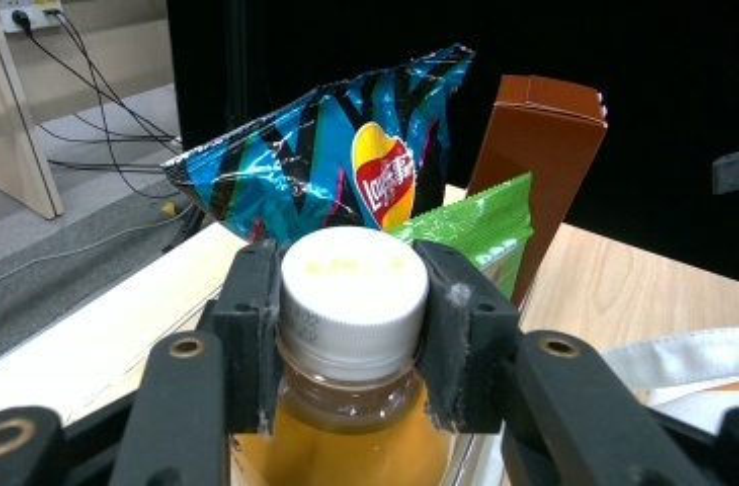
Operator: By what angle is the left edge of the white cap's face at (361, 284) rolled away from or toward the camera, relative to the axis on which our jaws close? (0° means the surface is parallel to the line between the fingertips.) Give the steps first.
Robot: Normal (right, down, forward): [0.10, -0.79, -0.60]
Line between the fingertips: [0.99, 0.00, 0.13]
Result: 1 degree toward.
